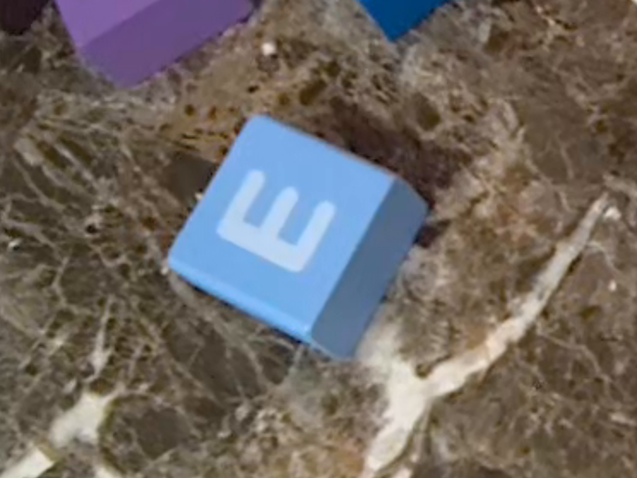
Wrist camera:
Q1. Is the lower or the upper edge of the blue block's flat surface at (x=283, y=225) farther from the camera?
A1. upper

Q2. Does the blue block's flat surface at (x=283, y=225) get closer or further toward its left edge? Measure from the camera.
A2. further

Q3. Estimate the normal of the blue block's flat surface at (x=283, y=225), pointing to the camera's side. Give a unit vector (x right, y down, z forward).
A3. (-0.42, -0.34, -0.84)

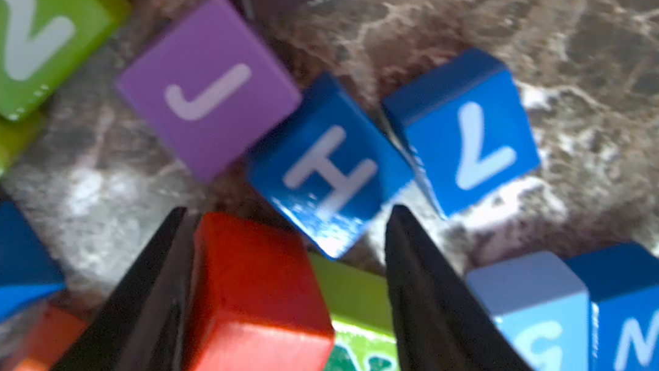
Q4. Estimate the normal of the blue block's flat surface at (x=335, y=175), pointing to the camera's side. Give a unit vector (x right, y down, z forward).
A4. (0.24, 0.53, -0.81)

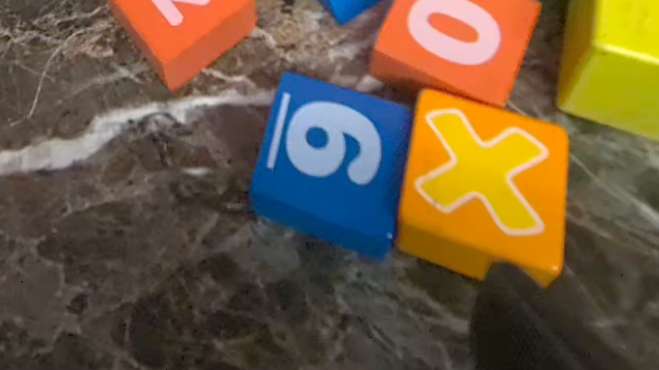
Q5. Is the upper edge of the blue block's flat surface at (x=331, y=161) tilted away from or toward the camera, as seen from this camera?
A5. away

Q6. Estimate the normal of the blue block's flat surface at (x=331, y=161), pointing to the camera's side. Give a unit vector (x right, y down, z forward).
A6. (0.03, -0.33, -0.94)

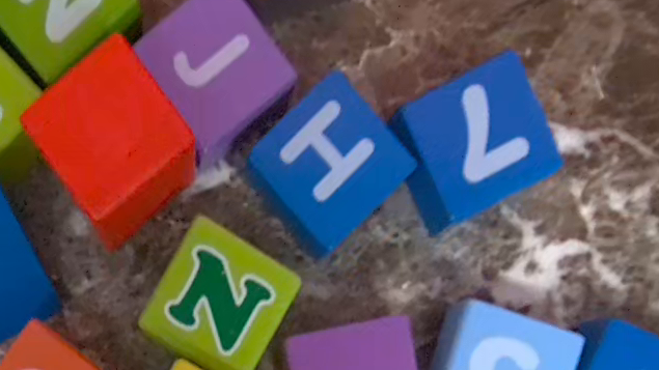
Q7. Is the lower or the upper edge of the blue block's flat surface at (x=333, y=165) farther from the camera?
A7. upper

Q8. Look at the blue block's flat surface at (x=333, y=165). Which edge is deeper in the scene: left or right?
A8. right

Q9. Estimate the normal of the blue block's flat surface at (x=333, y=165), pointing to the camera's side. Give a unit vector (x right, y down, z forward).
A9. (0.17, -0.28, -0.94)

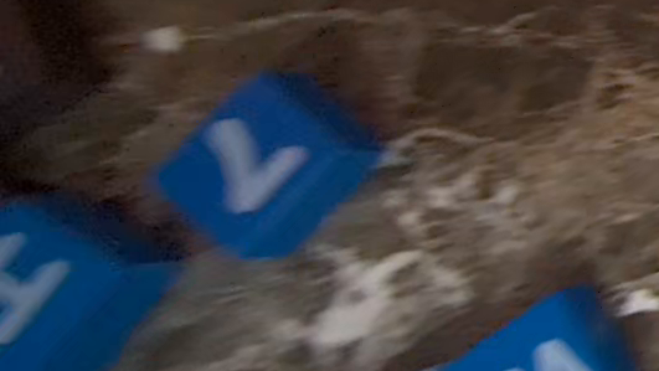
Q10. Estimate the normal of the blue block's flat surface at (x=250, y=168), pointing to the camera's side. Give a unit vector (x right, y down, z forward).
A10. (-0.61, -0.06, -0.79)

